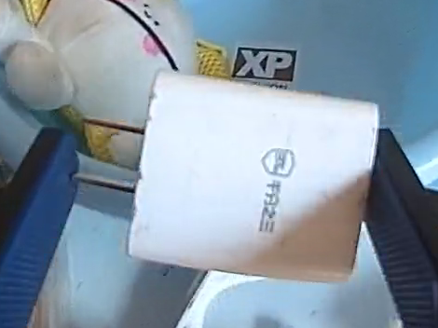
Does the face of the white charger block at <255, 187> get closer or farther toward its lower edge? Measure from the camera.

farther

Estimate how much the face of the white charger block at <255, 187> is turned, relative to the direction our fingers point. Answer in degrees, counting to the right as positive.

-1

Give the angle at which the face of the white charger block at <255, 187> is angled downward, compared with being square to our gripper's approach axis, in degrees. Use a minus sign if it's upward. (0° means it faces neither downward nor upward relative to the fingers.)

-25

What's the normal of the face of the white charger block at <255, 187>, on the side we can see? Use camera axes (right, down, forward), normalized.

(-0.01, 0.13, -0.99)

